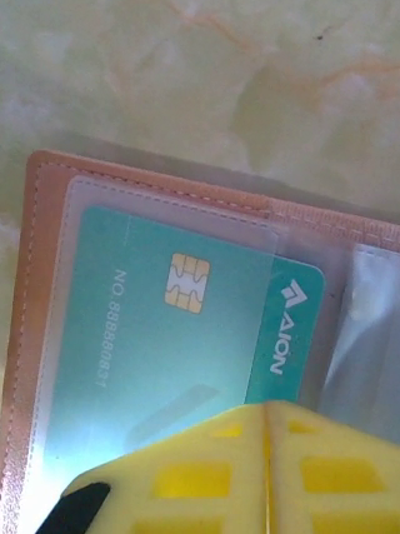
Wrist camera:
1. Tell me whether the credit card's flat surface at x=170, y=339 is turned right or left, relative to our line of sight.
left
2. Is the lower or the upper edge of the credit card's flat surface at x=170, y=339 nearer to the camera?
the upper edge
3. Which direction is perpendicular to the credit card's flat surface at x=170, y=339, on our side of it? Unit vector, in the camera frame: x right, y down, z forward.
x=-0.44, y=0.14, z=-0.89
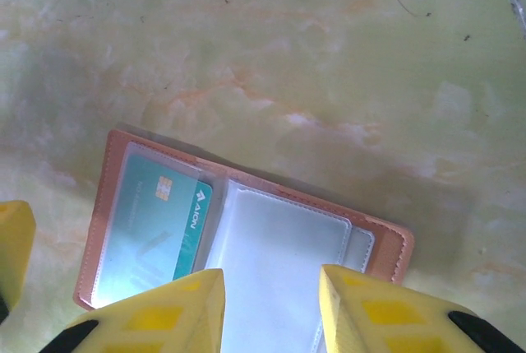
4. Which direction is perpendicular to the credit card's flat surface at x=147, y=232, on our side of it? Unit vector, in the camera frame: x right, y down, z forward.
x=-0.46, y=0.05, z=-0.89
